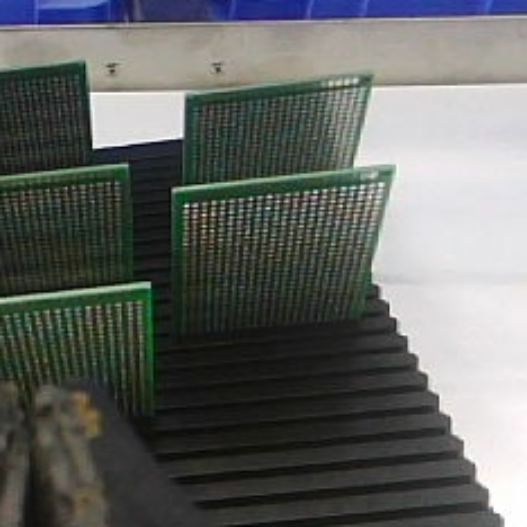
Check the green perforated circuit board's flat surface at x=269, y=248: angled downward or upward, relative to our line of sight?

Down.

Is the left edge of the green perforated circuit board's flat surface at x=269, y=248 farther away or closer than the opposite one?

Closer.

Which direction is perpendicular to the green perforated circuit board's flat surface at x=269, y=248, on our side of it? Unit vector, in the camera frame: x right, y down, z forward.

x=0.23, y=0.79, z=-0.57

